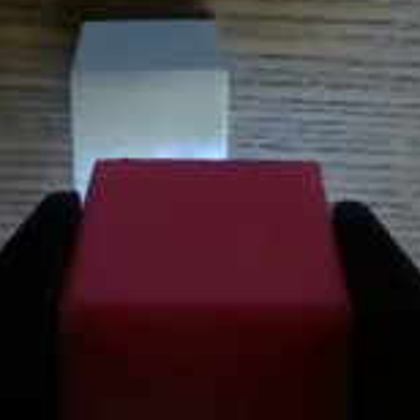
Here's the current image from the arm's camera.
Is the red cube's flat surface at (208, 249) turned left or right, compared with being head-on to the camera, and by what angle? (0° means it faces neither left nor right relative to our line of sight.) right by 5 deg
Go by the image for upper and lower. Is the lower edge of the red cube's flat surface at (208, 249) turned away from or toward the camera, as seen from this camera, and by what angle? toward by 52 deg
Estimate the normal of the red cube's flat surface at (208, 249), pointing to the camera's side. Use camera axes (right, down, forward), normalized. x=0.05, y=-0.82, z=-0.58
